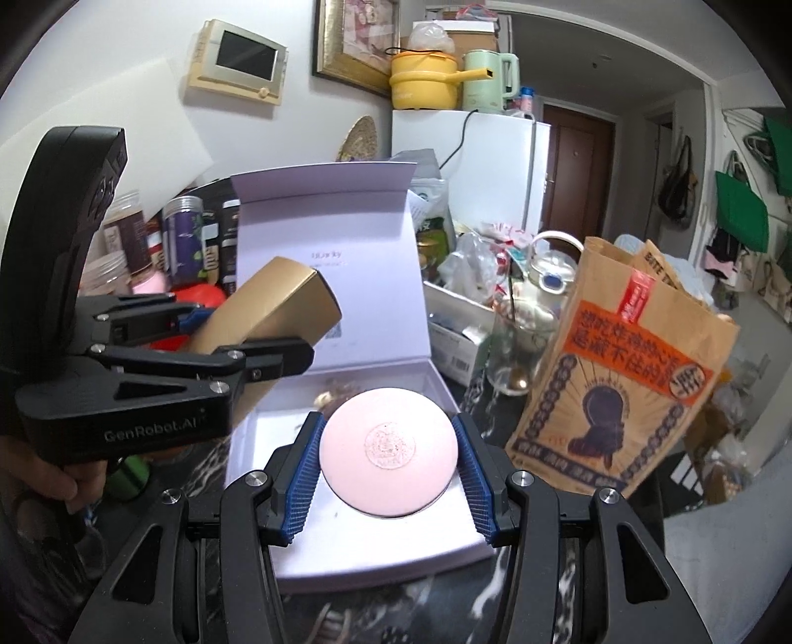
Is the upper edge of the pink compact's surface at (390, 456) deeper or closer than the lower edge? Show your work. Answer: Normal (right, down, forward): (-0.02, -0.65, -0.76)
Result: deeper
